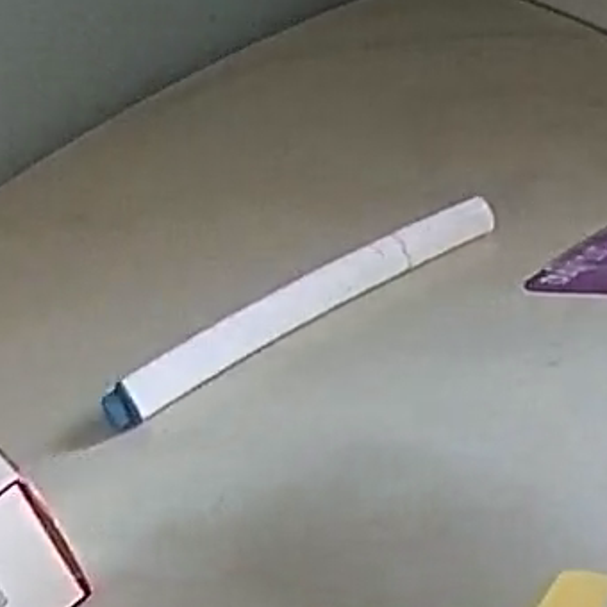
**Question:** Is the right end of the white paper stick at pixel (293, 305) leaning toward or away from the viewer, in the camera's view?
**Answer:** Away.

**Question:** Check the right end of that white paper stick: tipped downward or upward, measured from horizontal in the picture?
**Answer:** Up.

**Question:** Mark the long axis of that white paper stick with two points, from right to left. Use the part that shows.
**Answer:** (491, 210) and (105, 418)

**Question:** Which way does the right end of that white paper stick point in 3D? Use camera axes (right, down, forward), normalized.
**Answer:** [0.84, -0.46, 0.30]

